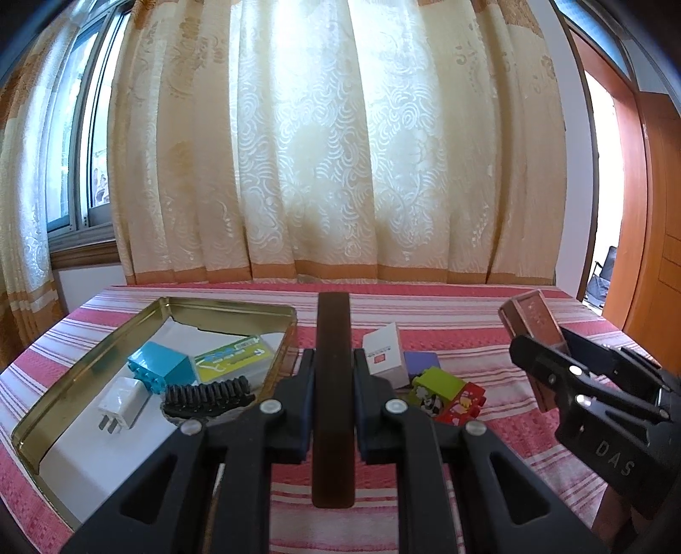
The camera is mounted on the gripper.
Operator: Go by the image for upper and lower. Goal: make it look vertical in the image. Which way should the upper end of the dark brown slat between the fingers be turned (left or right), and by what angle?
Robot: Turn it left by 1°
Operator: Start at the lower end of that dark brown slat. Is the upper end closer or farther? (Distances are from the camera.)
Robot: Farther
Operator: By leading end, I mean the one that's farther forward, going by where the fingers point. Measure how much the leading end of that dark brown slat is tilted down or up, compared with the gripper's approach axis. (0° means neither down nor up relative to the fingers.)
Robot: Up by 38°
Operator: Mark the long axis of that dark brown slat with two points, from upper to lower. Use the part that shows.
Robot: <335, 292> and <333, 508>
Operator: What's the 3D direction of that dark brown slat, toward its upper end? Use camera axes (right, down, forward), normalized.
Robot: [-0.01, -0.77, 0.64]
